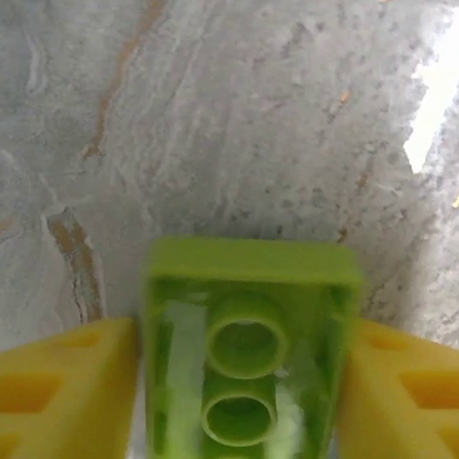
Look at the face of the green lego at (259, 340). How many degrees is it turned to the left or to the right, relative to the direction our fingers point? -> to the left by 1 deg
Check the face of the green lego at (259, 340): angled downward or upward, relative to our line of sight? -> downward
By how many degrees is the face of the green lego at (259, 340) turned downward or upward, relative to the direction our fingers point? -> upward by 8 deg
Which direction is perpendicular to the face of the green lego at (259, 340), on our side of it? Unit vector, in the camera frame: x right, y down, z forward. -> [-0.03, 0.42, -0.90]
